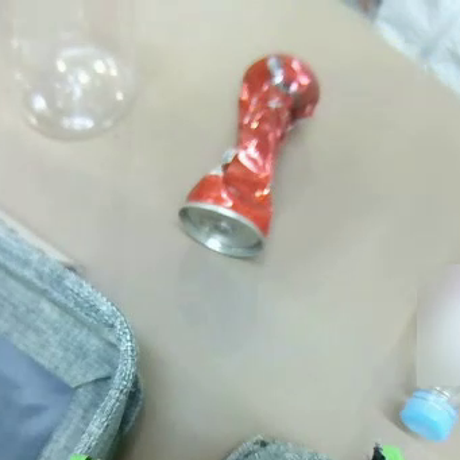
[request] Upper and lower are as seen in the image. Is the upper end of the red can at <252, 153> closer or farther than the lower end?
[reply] Farther.
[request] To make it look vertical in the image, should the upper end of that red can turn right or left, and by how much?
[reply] Turn it 21° left.
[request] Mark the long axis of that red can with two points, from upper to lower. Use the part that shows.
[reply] <289, 56> and <216, 251>
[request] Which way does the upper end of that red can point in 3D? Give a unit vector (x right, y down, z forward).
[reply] [0.31, -0.87, 0.38]
